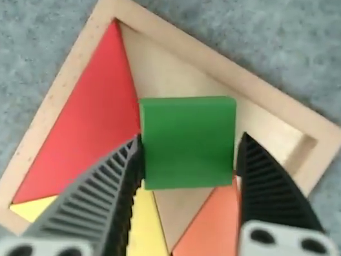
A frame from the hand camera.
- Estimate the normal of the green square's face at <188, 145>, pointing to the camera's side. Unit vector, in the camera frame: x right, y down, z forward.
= (0.00, 0.26, -0.97)
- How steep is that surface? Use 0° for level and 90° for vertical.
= 9 degrees.
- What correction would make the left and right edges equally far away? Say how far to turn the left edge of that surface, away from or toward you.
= Turn it away from me by 4 degrees.
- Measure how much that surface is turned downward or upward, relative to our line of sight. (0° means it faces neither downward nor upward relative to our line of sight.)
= Down by 18 degrees.
